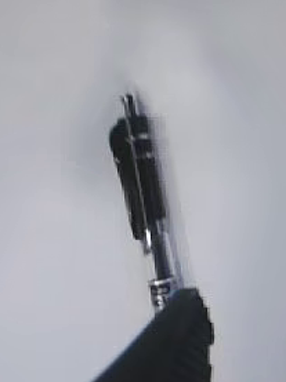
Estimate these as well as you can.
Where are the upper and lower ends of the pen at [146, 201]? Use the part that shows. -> [122, 95] and [169, 308]
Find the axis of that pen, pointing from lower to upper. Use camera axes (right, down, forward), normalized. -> (-0.21, -0.98, 0.01)
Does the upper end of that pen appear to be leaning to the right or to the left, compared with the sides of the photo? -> to the left
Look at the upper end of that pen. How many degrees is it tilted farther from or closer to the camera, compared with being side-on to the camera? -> closer to the camera by 1°
